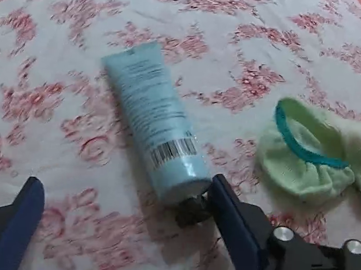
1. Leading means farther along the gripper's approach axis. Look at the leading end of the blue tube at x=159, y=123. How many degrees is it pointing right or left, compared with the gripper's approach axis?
15° left
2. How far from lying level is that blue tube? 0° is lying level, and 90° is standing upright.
5°
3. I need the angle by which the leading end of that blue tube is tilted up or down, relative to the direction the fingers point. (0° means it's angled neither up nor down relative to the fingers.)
32° up
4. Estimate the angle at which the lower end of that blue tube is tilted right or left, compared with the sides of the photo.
21° right
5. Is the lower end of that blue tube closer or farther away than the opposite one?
closer
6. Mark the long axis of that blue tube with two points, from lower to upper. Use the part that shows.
x=187, y=199 and x=128, y=47
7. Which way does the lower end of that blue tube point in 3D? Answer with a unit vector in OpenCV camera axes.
(0.33, 0.77, -0.54)
